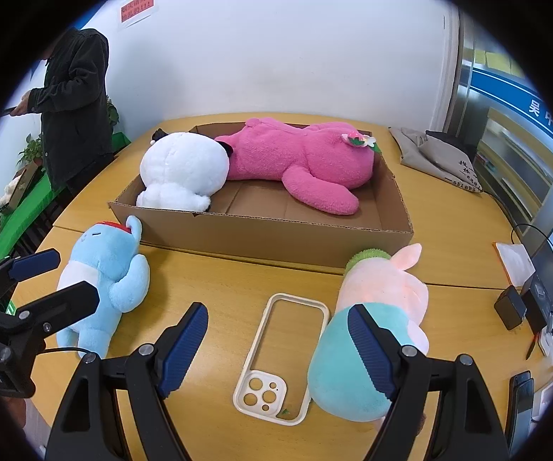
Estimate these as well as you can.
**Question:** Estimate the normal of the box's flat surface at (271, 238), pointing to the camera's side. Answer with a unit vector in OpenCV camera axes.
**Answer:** x=-0.14, y=0.72, z=-0.68

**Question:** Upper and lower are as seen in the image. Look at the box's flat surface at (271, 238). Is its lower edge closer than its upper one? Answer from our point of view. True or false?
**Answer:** false

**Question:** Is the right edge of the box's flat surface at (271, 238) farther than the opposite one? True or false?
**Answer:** false

